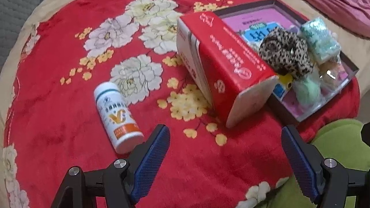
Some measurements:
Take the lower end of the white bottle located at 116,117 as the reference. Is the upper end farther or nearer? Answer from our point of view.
farther
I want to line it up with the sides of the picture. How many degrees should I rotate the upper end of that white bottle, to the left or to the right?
turn it 23° right
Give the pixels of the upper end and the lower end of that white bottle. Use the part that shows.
103,82 and 132,150
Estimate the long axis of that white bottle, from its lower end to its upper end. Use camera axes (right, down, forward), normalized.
(-0.54, -0.73, 0.42)
